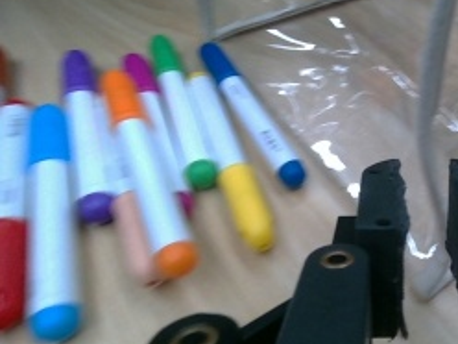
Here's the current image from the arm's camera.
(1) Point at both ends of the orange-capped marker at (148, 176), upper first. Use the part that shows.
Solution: (111, 71) and (183, 275)
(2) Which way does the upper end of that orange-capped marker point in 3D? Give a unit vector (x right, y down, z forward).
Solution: (-0.32, -0.65, 0.69)
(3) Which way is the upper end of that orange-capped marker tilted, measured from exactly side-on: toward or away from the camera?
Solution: away from the camera
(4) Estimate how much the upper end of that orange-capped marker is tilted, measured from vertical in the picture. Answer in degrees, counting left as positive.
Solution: 19
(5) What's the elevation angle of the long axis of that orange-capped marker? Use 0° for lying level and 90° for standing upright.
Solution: 2 degrees
